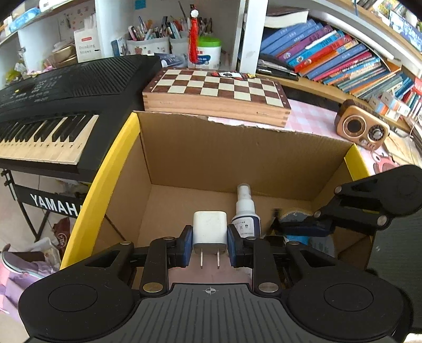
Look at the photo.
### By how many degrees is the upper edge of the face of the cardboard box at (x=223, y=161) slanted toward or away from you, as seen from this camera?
Toward by 46 deg.

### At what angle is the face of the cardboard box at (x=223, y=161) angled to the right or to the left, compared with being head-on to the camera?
Left by 5 deg.

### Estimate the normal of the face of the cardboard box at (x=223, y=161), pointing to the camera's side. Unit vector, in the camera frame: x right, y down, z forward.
[-0.10, 0.75, -0.65]

